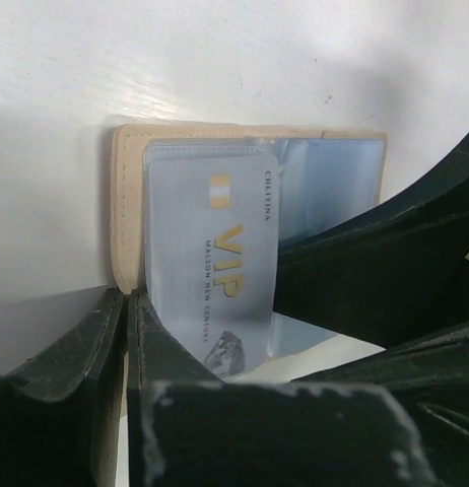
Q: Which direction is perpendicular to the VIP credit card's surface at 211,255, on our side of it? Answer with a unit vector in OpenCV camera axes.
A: x=0.59, y=0.20, z=-0.78
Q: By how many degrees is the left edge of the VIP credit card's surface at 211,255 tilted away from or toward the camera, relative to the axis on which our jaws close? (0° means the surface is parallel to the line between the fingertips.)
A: 26 degrees toward the camera
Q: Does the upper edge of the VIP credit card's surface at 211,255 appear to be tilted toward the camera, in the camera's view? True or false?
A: true
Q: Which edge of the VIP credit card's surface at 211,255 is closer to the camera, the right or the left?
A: the left edge
